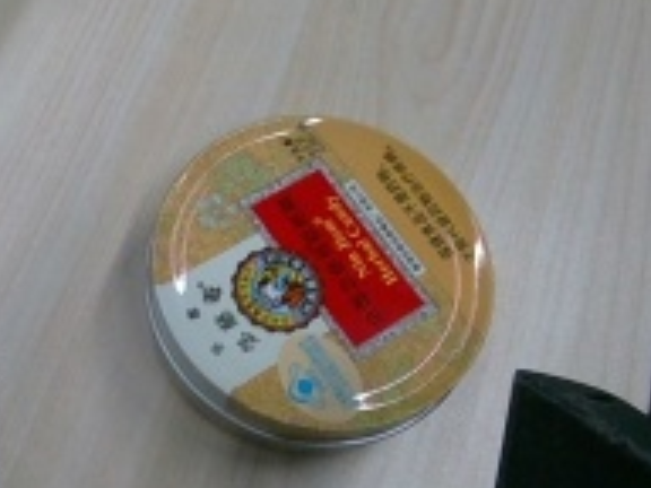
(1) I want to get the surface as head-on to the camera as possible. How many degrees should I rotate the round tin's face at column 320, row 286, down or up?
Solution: turn it 25° down
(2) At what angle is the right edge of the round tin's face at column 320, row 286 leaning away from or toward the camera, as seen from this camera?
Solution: 15° away
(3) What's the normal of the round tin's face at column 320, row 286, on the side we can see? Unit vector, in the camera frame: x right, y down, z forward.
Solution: [0.25, -0.46, -0.85]
